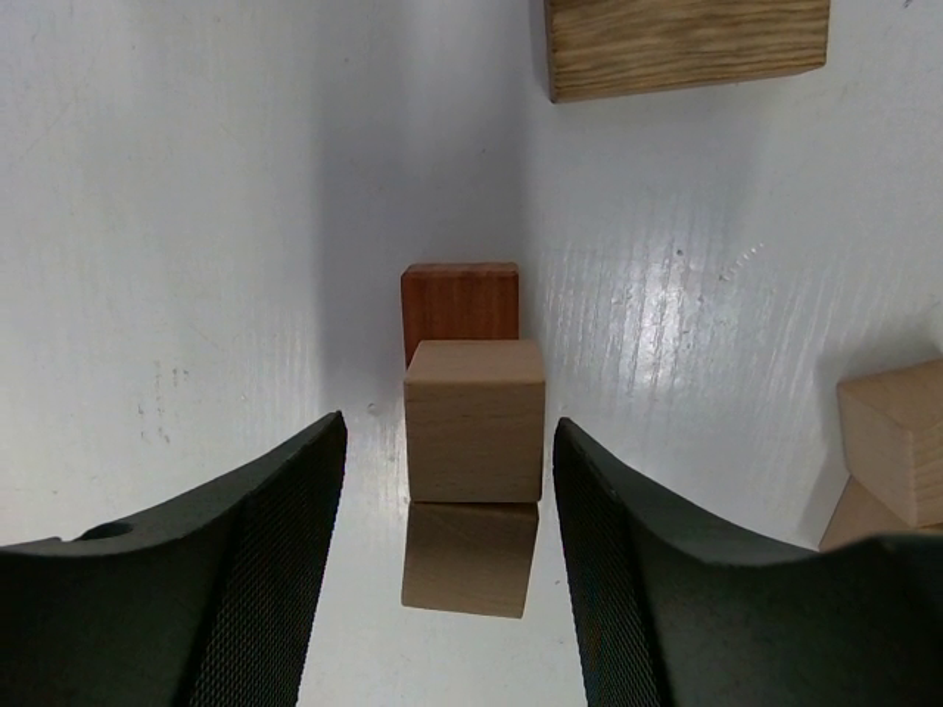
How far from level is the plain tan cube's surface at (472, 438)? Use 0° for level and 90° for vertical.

1°

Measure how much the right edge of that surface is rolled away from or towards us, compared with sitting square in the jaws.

towards by 2°

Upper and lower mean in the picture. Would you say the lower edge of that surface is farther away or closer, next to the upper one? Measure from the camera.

farther away

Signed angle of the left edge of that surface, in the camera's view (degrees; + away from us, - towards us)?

3

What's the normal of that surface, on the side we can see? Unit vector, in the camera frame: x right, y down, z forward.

x=-0.04, y=0.31, z=-0.95

